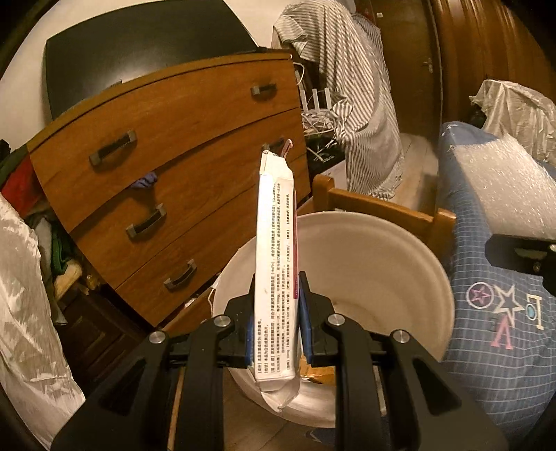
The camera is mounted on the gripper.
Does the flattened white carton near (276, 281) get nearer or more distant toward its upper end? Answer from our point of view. more distant
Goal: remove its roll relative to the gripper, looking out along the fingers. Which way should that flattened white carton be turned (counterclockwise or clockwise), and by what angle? 0 degrees
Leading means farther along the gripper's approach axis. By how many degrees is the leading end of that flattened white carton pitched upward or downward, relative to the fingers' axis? upward by 53 degrees
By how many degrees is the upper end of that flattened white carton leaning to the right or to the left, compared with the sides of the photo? 0 degrees
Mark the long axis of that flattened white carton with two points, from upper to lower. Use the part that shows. (276, 151) and (277, 409)
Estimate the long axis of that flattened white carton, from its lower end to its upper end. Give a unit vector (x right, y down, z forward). [0.00, -0.92, 0.38]
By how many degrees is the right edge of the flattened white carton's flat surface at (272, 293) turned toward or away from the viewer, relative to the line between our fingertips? away from the viewer by 19 degrees
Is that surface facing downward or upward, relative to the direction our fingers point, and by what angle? upward by 37 degrees
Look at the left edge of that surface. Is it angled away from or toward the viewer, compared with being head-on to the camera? toward the viewer
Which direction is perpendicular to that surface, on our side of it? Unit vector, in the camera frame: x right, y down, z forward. [0.32, -0.36, -0.88]
